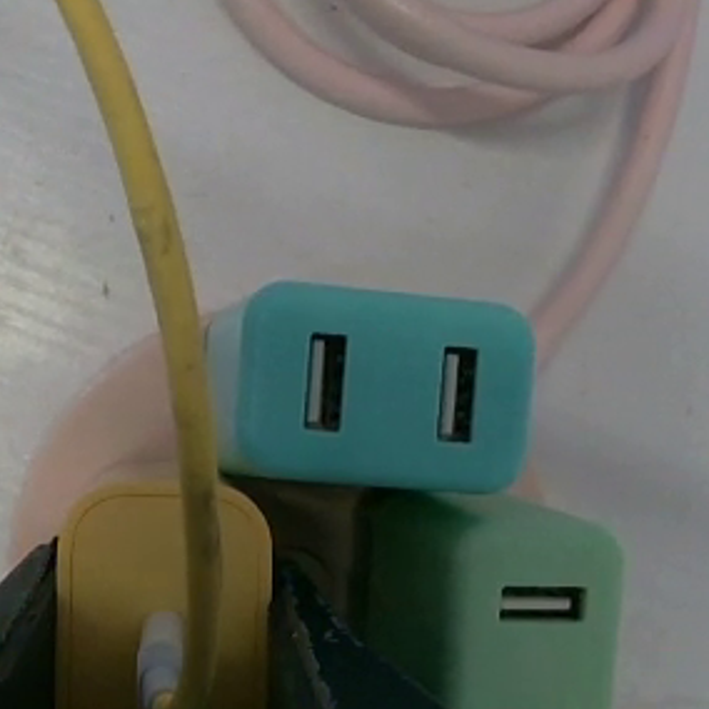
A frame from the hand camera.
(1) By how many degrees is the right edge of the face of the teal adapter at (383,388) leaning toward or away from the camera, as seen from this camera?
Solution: 16 degrees away
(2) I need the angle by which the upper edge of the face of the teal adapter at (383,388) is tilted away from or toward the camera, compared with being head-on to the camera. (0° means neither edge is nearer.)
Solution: 2 degrees toward
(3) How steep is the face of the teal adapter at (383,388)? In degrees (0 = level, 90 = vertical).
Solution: 1 degree
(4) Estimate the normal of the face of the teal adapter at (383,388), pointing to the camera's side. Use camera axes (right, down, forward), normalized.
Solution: (0.24, -0.01, -0.97)
